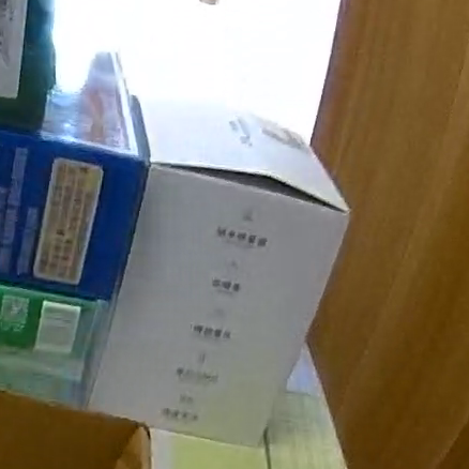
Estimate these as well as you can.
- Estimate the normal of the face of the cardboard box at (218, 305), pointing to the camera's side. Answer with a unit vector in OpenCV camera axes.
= (0.19, 0.46, -0.86)
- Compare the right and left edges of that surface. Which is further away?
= Right.
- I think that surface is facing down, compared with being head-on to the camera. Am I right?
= Yes.
